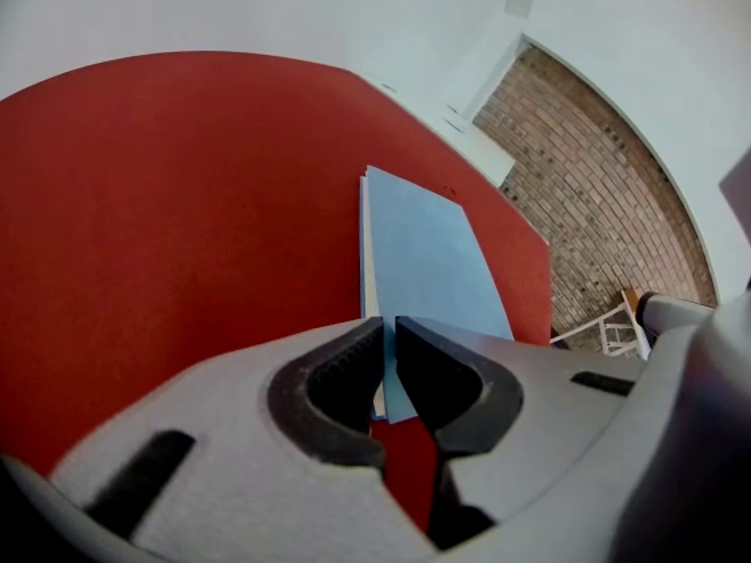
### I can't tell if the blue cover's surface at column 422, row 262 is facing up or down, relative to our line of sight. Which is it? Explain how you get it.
Normal (right, down, forward): [0.43, -0.40, -0.81]
Result: up

